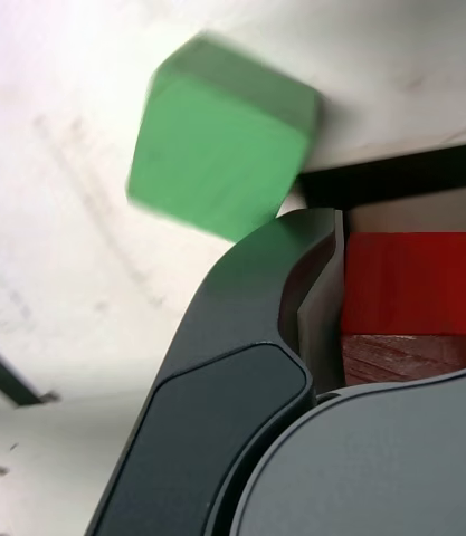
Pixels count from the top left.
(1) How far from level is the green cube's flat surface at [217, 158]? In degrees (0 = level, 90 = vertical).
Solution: 4 degrees.
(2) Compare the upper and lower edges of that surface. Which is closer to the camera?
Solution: Upper.
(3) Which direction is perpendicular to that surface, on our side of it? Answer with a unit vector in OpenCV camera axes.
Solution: [-0.16, 0.57, -0.81]
